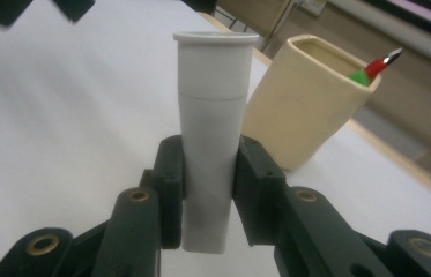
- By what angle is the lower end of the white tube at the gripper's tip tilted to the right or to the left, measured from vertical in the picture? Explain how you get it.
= Ends: lower column 206, row 252; upper column 213, row 32
Result: to the left by 2 degrees
